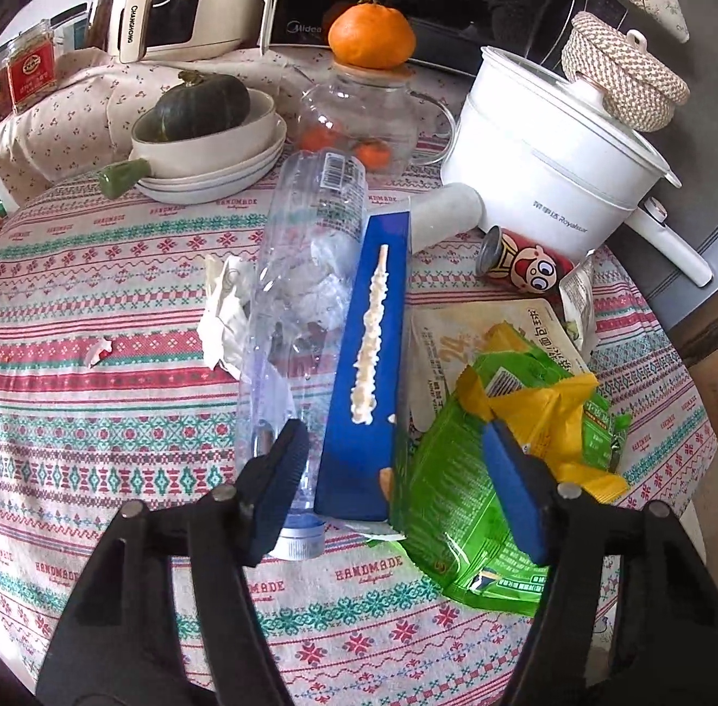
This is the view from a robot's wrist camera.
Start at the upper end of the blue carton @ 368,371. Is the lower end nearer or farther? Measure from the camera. Nearer.
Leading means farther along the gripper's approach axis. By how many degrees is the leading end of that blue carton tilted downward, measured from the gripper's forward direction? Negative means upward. -38
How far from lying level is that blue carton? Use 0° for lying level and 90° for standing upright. 6 deg.
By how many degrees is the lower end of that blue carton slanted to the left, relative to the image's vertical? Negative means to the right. 8
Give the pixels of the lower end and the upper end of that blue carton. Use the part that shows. 347,531 and 394,209
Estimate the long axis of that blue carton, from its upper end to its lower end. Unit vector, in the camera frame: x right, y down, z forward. x=-0.14, y=0.81, z=-0.56
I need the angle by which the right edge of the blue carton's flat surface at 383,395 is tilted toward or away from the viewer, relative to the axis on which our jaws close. Toward the viewer by 6 deg.
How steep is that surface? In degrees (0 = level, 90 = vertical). 21 deg.
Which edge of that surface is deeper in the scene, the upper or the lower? The upper edge.
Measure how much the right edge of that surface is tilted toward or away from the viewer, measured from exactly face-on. Toward the viewer by 7 deg.
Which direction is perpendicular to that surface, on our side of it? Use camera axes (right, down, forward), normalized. x=-0.17, y=-0.58, z=-0.80
